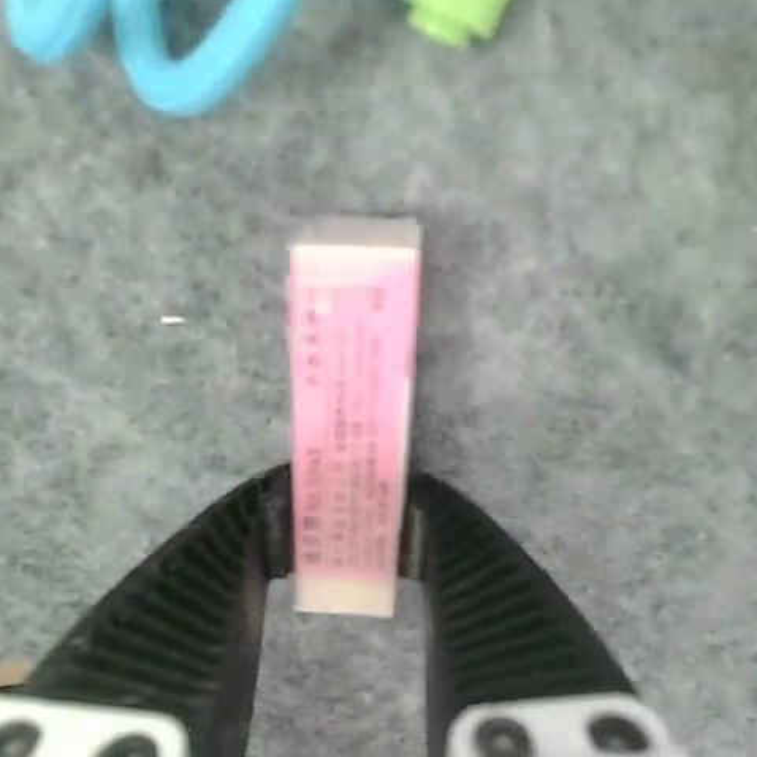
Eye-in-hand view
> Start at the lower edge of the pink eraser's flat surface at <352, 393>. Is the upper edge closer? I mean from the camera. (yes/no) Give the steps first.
Normal (right, down, forward): (-0.10, 0.53, -0.84)
Result: Yes
